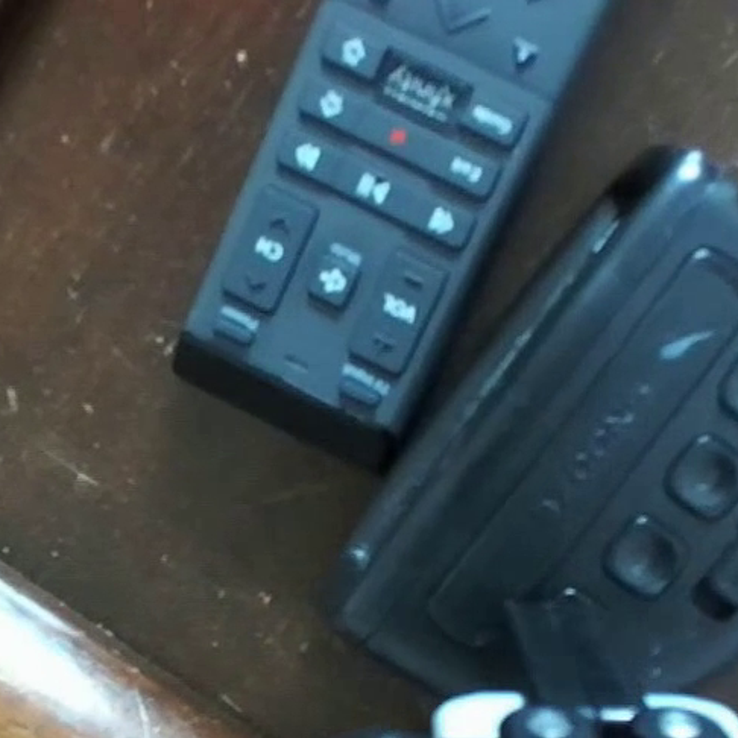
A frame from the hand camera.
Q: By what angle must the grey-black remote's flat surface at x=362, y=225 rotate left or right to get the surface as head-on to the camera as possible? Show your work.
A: Normal (right, down, forward): (-0.10, 0.01, -1.00)
Result: turn it 6 degrees right
